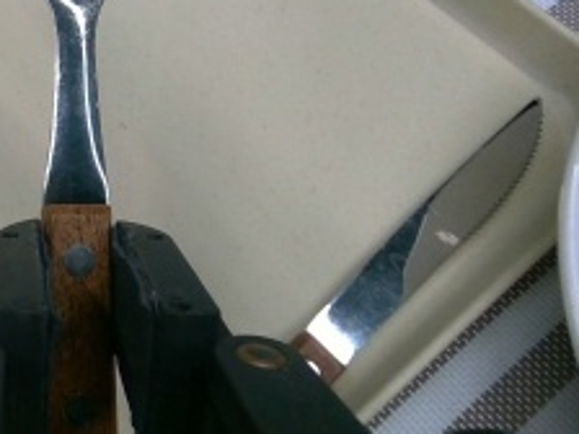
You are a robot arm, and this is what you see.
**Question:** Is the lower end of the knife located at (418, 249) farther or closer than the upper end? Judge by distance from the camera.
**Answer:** Closer.

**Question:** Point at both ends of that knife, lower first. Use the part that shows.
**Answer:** (306, 364) and (556, 110)

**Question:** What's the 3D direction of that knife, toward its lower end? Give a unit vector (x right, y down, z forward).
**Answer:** x=-0.61, y=0.63, z=-0.48

